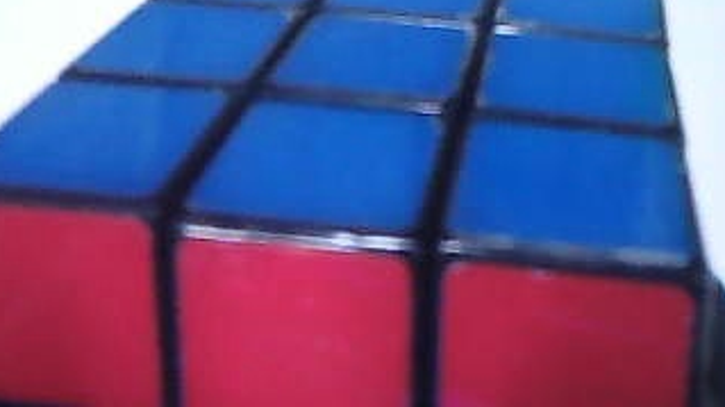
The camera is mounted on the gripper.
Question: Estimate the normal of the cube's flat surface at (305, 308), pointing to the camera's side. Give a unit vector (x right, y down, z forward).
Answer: (-0.22, 0.51, -0.83)

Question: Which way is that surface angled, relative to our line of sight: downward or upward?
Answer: Downward

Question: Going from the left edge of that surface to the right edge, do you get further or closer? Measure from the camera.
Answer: Closer

